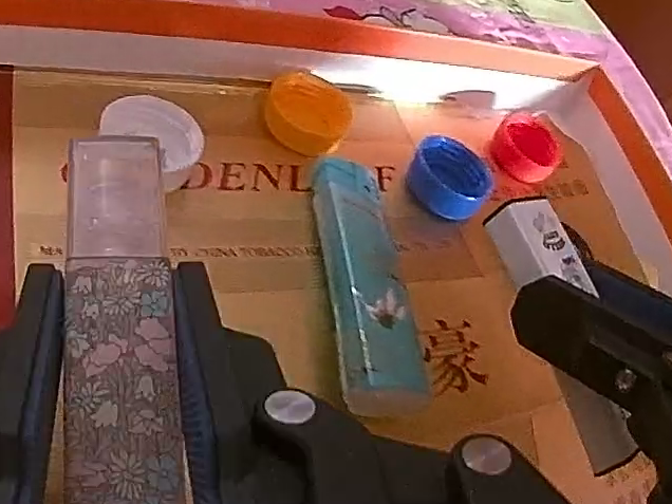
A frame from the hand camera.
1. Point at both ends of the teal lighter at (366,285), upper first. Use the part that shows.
(336,154) and (390,417)
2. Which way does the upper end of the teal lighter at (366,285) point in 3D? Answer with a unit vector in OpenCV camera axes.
(-0.16, -0.80, 0.58)
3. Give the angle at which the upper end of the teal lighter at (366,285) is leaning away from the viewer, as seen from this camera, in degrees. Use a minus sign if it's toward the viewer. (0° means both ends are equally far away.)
34
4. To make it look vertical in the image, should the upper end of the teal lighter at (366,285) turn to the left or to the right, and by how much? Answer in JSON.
{"turn": "right", "degrees": 12}
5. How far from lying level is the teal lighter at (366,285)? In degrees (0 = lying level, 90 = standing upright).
5 degrees
